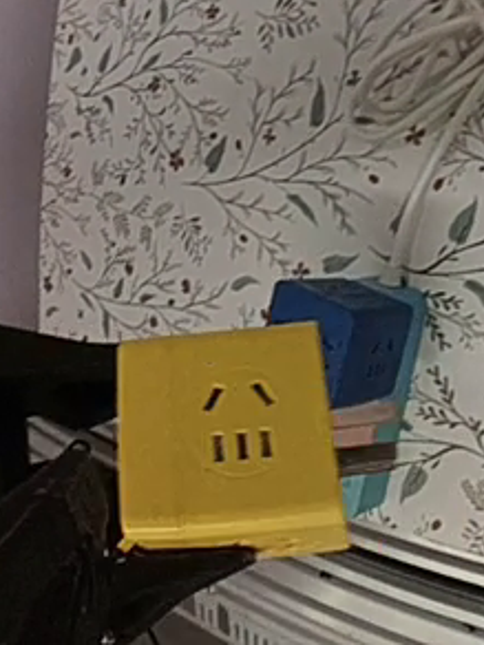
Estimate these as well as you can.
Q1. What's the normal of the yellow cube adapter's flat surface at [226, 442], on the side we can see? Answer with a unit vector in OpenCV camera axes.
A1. x=-0.14, y=-0.41, z=-0.90

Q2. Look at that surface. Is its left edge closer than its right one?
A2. no

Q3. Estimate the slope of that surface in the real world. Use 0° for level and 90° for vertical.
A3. 47°

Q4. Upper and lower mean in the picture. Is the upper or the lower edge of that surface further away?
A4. the upper edge

